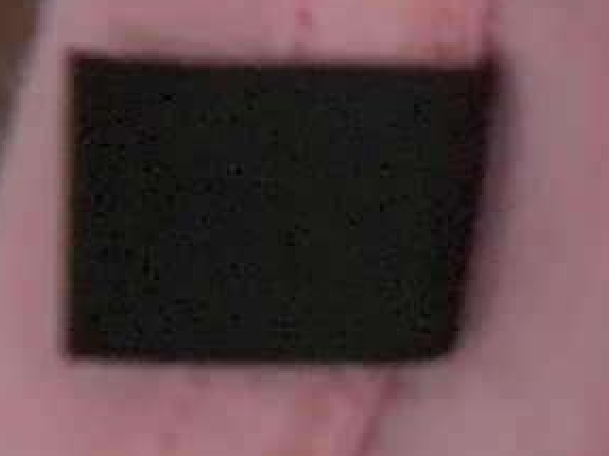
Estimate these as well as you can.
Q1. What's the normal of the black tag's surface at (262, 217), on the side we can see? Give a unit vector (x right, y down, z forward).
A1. (-0.32, 0.09, -0.94)

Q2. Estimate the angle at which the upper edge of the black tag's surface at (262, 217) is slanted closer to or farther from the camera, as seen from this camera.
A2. Closer to the camera by 5 degrees

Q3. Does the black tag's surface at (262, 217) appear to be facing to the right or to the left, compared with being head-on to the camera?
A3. To the left

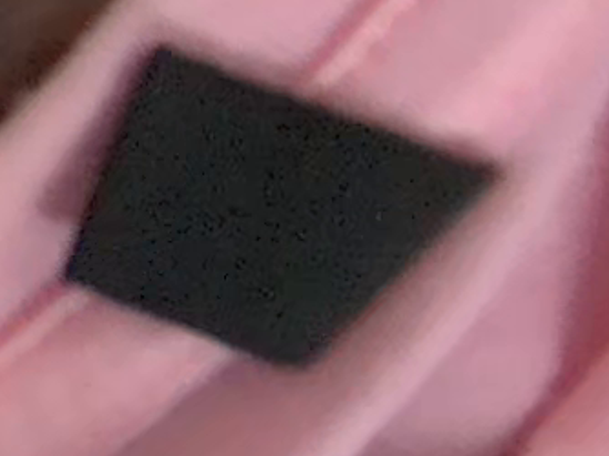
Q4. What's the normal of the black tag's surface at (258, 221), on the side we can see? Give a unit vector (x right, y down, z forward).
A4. (0.61, 0.30, -0.74)

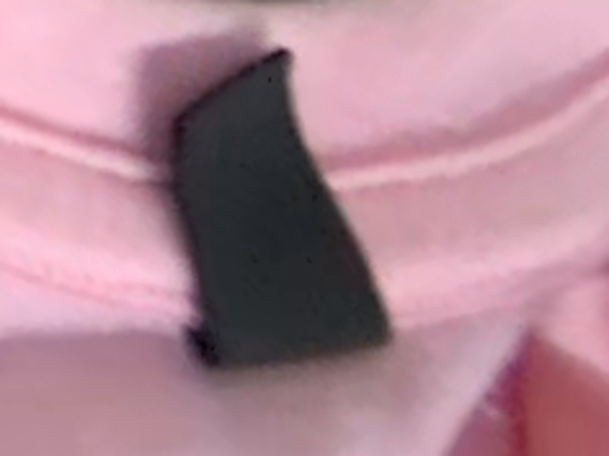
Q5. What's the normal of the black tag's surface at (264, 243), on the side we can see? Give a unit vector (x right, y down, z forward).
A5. (0.76, 0.24, -0.60)

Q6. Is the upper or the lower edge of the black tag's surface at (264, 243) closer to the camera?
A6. The upper edge

